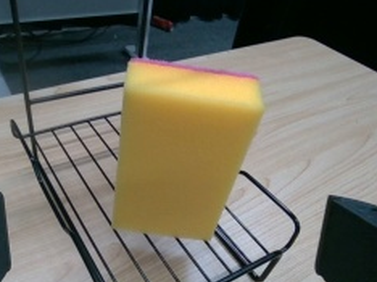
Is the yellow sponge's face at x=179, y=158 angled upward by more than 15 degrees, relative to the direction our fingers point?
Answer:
No
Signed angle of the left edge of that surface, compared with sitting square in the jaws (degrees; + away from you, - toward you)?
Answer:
5
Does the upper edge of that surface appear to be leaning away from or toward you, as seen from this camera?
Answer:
Toward me
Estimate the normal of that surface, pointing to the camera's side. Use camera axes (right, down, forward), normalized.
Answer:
(0.05, 0.60, -0.80)
